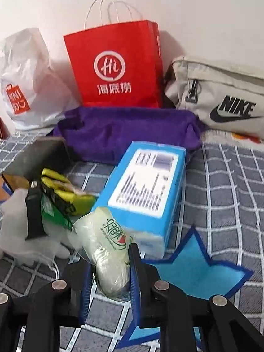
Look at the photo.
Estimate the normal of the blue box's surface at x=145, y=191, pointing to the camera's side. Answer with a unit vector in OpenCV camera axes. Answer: [-0.08, -0.73, -0.68]
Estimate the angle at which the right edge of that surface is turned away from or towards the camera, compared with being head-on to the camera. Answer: 2° towards the camera
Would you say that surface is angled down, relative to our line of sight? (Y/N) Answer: N
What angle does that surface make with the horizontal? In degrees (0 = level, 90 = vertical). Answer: 3°
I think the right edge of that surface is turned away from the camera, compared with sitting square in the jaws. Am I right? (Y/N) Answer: N
